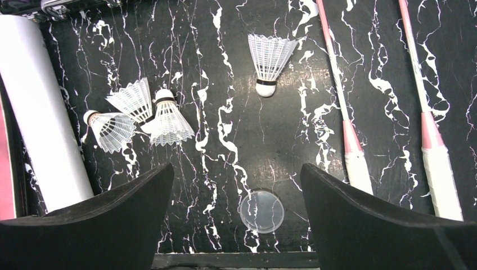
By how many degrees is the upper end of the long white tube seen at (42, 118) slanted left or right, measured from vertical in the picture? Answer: left by 17 deg
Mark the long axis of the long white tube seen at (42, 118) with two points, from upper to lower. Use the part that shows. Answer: (11, 15) and (68, 205)
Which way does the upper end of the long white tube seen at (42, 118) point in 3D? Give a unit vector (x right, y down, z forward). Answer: (-0.24, -0.97, -0.05)
